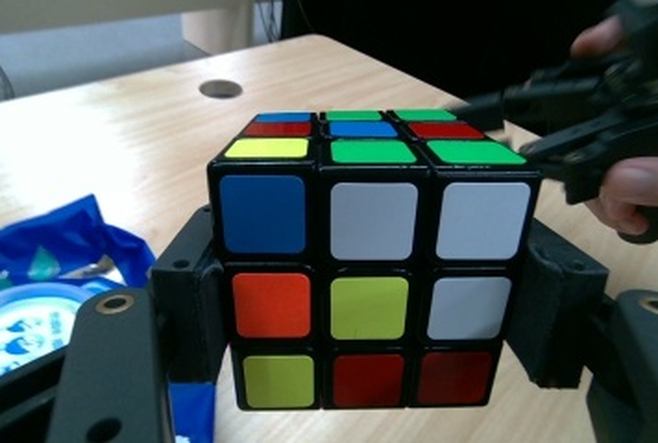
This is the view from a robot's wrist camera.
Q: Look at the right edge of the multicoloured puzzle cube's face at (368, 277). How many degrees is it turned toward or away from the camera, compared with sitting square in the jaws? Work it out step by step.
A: Normal (right, down, forward): [0.03, 0.33, -0.94]
Line between the fingertips: [1.00, 0.00, 0.03]
Result: 0°.
